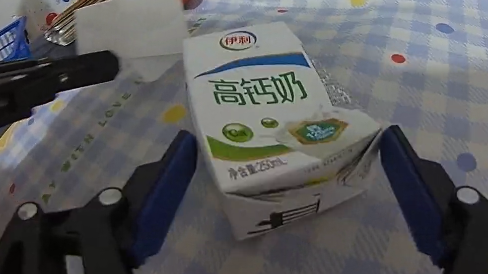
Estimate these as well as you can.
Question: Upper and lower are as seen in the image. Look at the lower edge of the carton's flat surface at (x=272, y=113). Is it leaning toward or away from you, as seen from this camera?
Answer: Toward.

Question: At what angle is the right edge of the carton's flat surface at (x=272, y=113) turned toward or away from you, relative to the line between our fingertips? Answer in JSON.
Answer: {"direction": "none", "degrees": 0}

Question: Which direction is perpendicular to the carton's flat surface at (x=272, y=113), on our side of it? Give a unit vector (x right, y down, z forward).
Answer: x=-0.08, y=-0.68, z=-0.73

